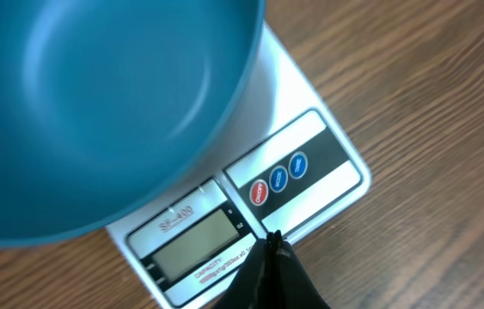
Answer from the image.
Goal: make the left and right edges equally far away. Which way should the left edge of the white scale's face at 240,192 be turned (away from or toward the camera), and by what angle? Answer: turn it toward the camera by 7 degrees
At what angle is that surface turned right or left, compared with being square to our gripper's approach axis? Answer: 0 degrees
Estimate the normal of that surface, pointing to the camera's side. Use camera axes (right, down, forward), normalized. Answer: (-0.12, -0.01, -0.99)
